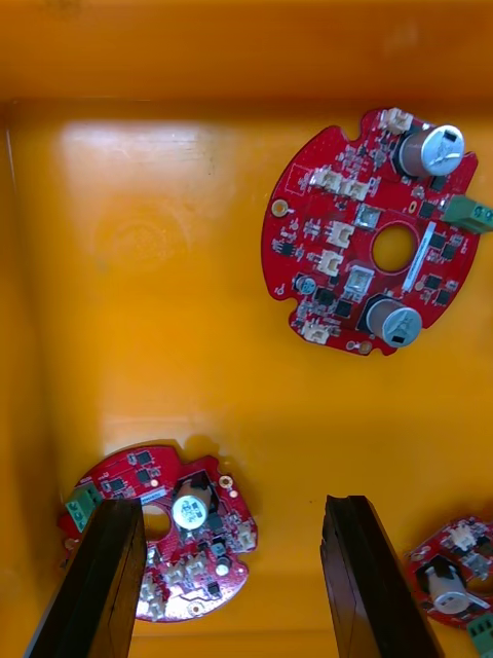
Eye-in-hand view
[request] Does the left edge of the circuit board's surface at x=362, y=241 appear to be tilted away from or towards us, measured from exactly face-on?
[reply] Towards.
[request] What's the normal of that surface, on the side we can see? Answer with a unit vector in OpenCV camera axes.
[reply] x=0.18, y=0.31, z=-0.93
